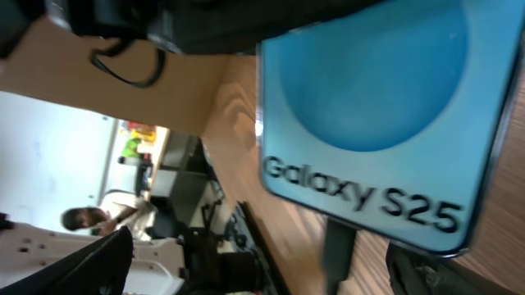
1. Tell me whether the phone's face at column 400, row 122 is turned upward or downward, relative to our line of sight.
down
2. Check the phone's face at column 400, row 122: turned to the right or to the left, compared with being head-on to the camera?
left
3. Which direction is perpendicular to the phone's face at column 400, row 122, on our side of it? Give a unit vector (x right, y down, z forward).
x=-0.63, y=0.23, z=-0.74
